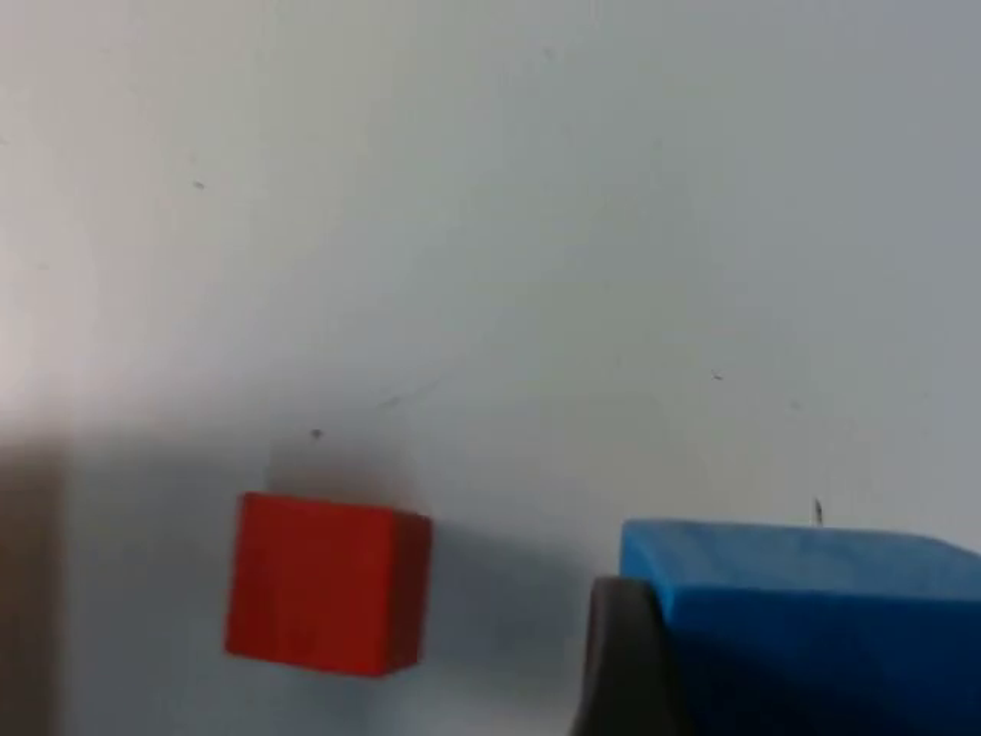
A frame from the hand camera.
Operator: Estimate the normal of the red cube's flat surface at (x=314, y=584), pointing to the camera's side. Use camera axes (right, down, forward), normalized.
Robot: x=-0.17, y=-0.20, z=-0.96
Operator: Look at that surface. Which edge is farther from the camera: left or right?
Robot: the left edge
